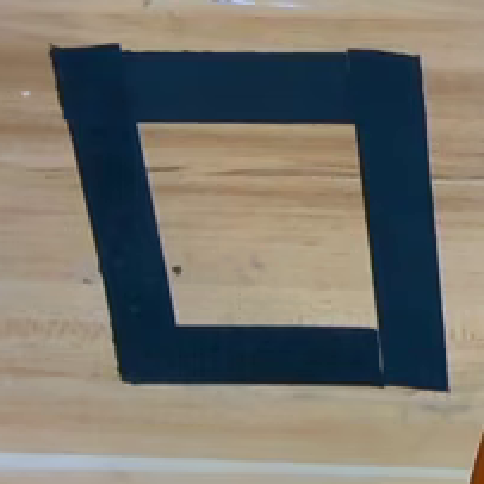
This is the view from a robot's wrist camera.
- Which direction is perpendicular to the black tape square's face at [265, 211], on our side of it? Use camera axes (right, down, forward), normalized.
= [-0.48, 0.37, -0.80]
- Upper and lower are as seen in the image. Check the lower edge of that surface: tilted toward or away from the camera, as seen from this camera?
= Away from the camera.
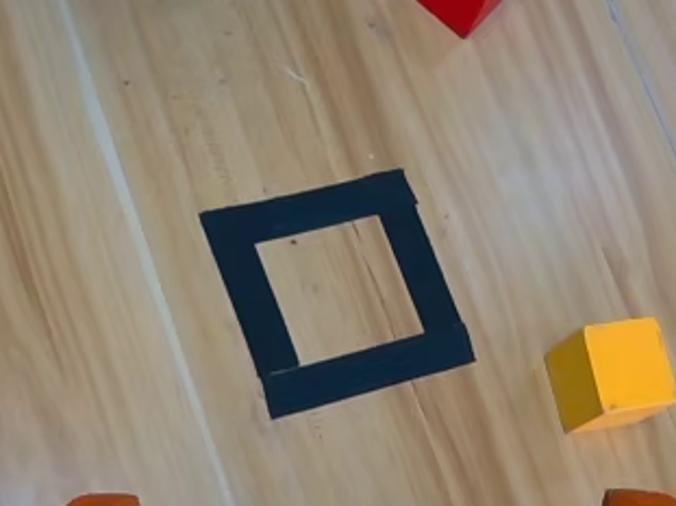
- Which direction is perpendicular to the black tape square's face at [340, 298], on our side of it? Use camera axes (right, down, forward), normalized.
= [0.21, -0.43, -0.88]
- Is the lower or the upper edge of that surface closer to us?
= The lower edge.
